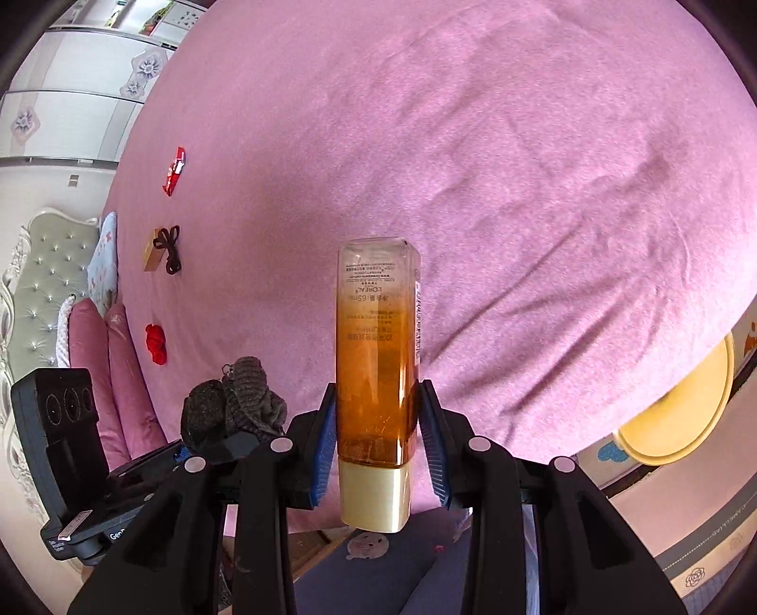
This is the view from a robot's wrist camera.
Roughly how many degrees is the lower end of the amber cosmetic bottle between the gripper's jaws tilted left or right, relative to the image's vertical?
1° left
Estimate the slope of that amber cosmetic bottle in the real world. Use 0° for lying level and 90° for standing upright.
7°
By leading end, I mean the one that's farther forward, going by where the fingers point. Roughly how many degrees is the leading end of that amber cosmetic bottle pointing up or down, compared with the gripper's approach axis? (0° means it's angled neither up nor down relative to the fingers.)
74° up
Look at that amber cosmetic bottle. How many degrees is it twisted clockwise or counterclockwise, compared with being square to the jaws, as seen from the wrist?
1° clockwise
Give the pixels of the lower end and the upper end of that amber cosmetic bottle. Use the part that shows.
(372, 533) and (379, 237)
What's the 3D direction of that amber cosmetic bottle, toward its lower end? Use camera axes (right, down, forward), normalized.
[-0.02, 1.00, -0.05]
